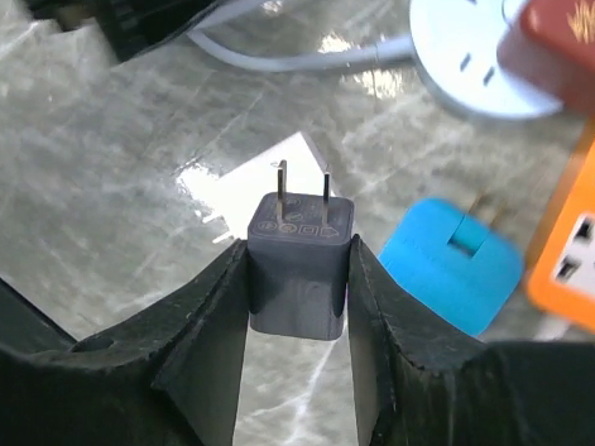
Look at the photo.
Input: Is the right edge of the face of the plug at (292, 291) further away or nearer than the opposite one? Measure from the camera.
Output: nearer
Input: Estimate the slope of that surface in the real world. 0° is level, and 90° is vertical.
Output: 25°
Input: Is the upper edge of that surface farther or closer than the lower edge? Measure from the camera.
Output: closer
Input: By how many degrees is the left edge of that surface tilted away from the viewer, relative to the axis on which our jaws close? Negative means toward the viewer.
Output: 7
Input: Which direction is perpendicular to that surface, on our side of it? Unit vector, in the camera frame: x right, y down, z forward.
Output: x=-0.17, y=0.49, z=-0.86
